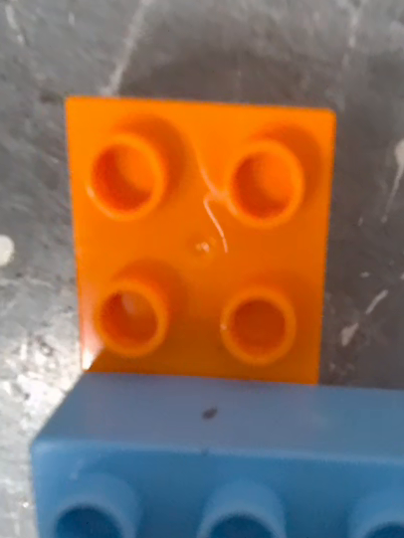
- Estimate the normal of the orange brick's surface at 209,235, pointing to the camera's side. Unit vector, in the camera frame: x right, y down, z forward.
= x=-0.15, y=0.15, z=-0.98
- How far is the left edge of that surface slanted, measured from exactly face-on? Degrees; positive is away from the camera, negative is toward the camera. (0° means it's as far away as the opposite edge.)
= 8
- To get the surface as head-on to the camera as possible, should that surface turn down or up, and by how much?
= turn it 6° up
